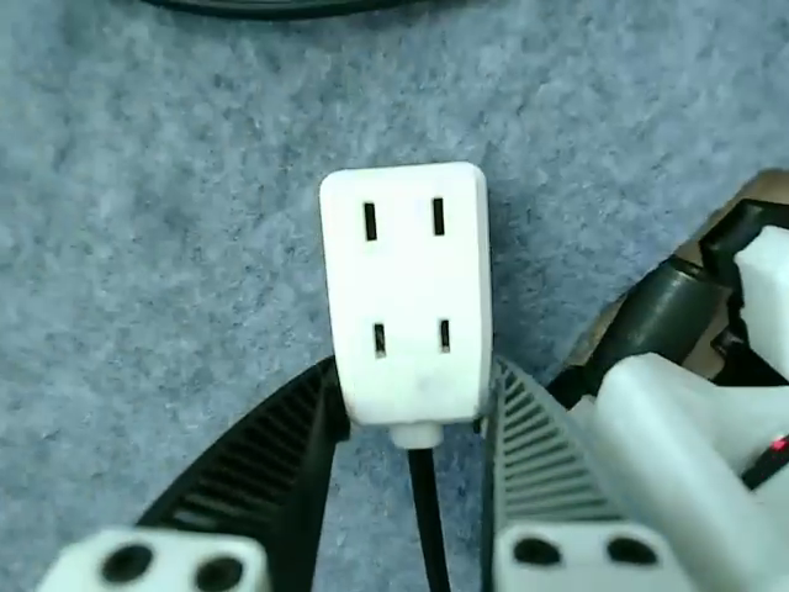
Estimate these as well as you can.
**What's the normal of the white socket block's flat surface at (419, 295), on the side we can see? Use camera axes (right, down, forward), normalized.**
[-0.06, 0.24, -0.97]

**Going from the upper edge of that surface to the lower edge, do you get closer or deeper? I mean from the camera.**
Deeper

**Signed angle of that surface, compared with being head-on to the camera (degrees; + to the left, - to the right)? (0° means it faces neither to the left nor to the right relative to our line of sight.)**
1

